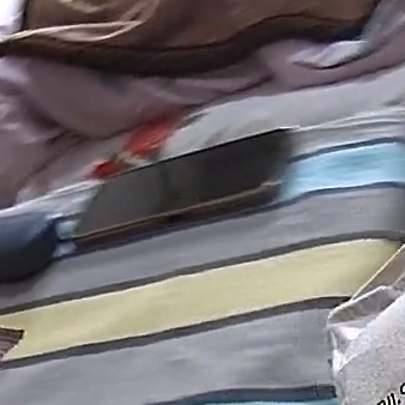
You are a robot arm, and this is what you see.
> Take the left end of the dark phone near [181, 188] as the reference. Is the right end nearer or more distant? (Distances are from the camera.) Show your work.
Ends: right [295, 159]; left [68, 219]
Axis, left to right (right, down, forward): (0.86, -0.20, -0.46)
Result: Nearer
